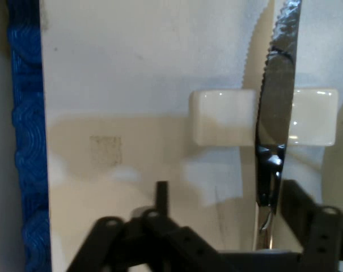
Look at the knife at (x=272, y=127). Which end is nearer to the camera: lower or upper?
Upper.

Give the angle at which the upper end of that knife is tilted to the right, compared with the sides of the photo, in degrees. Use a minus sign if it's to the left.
6

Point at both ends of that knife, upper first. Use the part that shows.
(x=286, y=0) and (x=260, y=249)

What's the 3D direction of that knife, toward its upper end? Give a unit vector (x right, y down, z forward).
x=0.03, y=-0.97, z=-0.23

